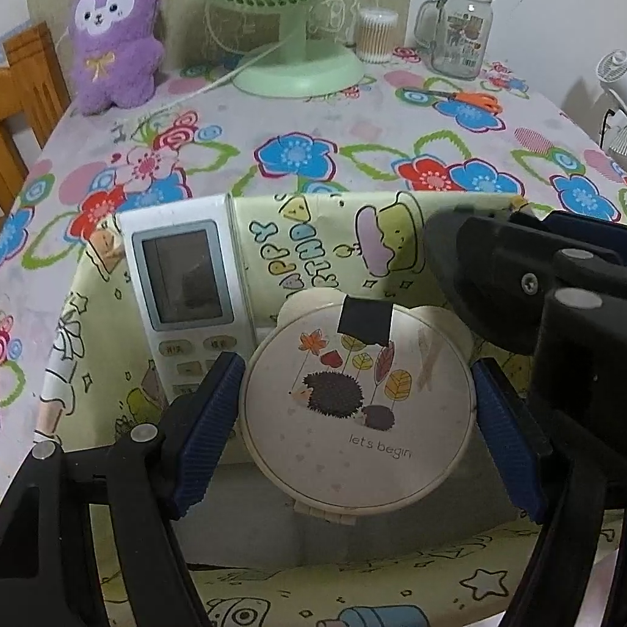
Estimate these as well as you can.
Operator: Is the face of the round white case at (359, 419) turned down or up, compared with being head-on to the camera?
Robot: Up.
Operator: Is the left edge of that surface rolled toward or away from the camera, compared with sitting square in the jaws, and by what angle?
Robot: 1 degree away.
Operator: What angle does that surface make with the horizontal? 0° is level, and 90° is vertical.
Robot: 4 degrees.
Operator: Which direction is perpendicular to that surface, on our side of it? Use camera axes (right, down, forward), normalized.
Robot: x=-0.10, y=-0.51, z=-0.86
